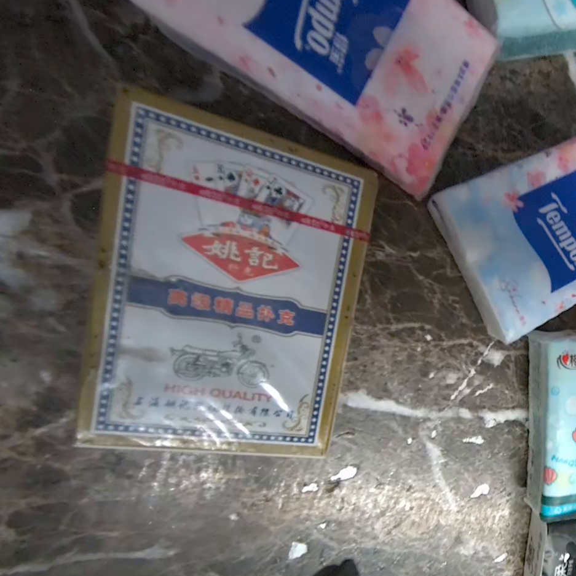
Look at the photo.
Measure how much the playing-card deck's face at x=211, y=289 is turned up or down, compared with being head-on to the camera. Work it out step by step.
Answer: Normal (right, down, forward): x=-0.14, y=0.08, z=-0.99
Result: 5° down
